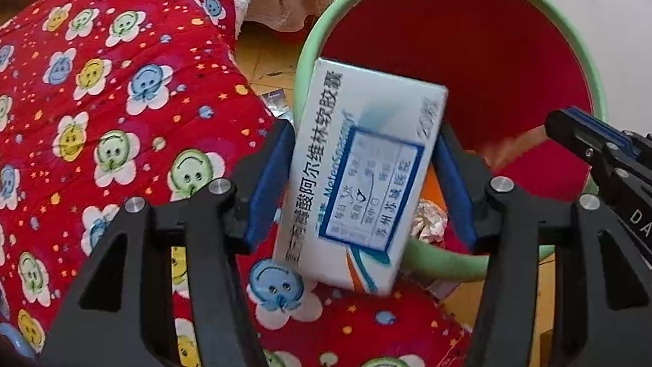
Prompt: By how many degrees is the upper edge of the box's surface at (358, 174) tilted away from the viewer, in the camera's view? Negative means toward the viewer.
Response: -1

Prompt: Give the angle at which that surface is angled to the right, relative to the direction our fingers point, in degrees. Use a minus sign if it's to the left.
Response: -7

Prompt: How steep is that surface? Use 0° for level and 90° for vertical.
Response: 22°

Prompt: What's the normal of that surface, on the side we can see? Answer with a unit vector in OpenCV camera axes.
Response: x=-0.21, y=0.04, z=-0.98

